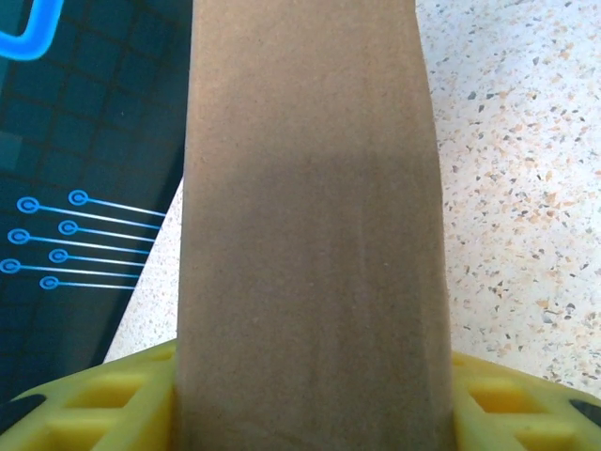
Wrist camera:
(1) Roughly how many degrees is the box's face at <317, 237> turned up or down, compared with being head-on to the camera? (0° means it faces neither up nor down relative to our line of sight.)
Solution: up by 8°
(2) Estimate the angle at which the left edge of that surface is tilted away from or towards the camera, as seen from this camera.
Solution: away from the camera by 1°
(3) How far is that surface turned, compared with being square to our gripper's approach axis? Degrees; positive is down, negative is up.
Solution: -37
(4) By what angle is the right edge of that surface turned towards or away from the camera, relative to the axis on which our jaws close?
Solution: towards the camera by 2°
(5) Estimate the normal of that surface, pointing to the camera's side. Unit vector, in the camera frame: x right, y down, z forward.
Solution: x=-0.06, y=-0.17, z=-0.98
